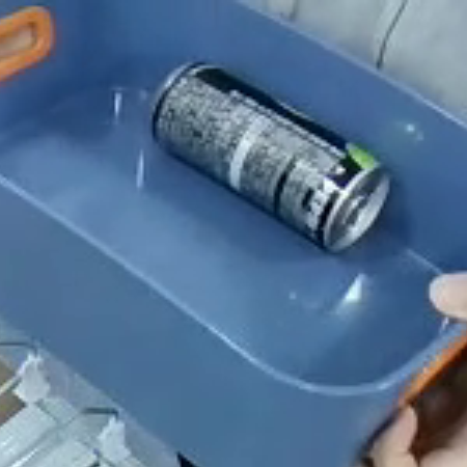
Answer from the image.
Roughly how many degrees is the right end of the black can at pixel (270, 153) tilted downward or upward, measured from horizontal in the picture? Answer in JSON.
{"direction": "down", "degrees": 31}

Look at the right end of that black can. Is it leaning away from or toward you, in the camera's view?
Toward

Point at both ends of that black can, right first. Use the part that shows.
(376, 219) and (160, 91)

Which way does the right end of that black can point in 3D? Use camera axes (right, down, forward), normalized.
x=0.78, y=0.51, z=-0.36

